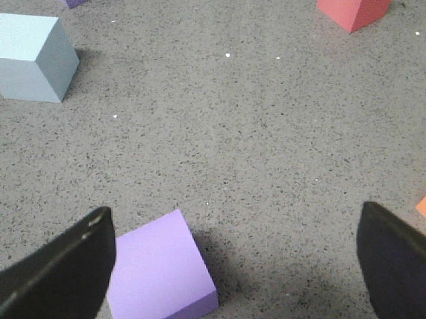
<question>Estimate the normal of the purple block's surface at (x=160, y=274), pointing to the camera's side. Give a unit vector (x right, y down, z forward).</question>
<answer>x=-0.03, y=-0.48, z=-0.87</answer>
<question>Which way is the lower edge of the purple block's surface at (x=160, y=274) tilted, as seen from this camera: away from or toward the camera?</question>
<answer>toward the camera</answer>
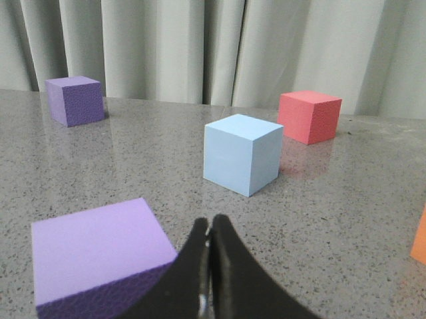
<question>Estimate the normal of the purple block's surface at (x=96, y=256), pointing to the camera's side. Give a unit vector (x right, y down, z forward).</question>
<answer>x=0.04, y=-0.90, z=-0.43</answer>
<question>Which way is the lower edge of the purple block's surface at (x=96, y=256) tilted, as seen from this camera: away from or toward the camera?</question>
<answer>toward the camera</answer>
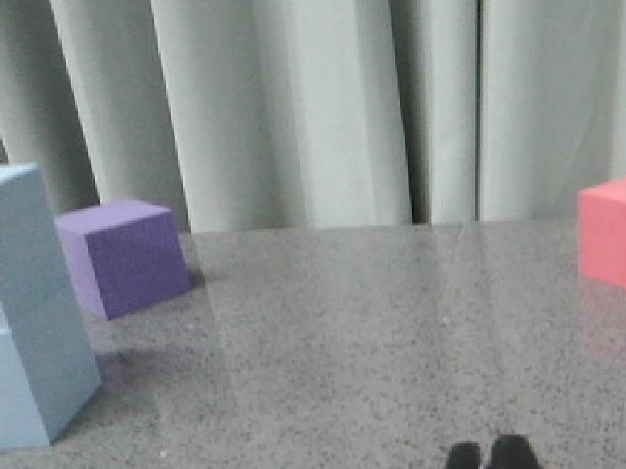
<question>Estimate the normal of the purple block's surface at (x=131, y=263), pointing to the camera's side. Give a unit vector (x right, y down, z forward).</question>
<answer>x=0.62, y=0.14, z=-0.78</answer>
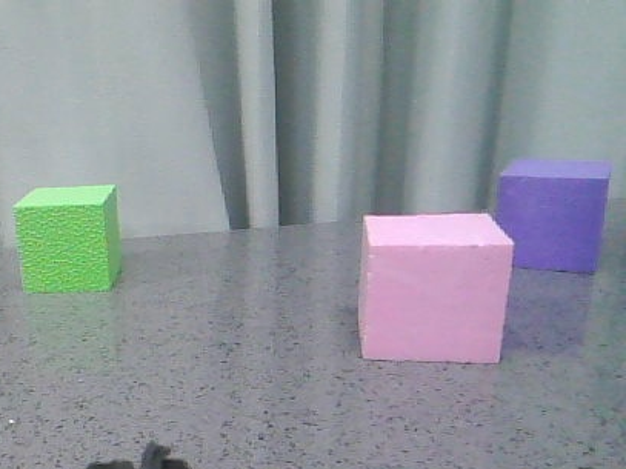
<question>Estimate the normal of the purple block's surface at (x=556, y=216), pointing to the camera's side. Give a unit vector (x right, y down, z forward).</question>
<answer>x=-0.35, y=0.24, z=-0.90</answer>
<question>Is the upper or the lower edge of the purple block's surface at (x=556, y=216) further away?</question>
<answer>the lower edge</answer>
